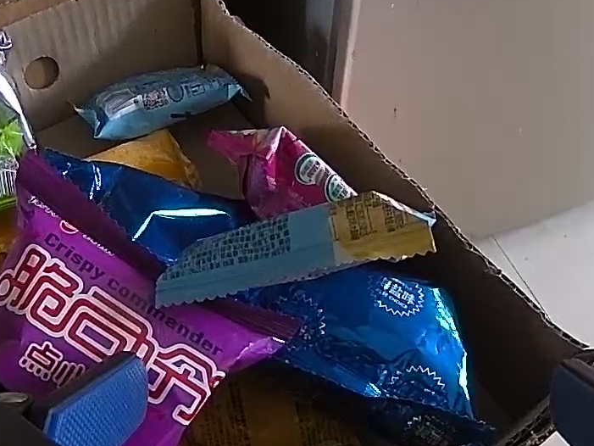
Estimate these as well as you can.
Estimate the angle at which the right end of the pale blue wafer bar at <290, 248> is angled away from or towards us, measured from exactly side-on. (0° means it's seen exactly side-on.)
towards us by 12°
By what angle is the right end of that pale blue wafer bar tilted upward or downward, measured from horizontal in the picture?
upward by 14°
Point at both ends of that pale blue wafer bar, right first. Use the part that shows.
<430, 212> and <150, 284>
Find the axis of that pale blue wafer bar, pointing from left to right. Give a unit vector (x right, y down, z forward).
[0.95, -0.25, -0.17]
